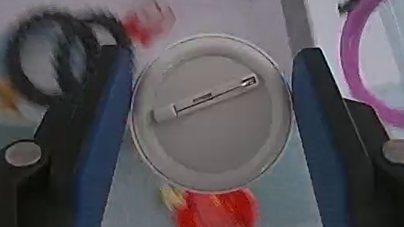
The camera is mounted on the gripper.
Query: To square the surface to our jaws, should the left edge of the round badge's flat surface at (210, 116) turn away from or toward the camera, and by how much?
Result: turn it 2 degrees toward the camera
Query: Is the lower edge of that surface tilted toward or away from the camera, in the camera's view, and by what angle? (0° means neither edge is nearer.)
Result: 2 degrees away
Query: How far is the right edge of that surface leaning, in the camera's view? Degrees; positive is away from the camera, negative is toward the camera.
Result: 0
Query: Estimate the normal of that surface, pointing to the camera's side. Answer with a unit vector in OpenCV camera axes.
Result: x=-0.02, y=0.02, z=-1.00
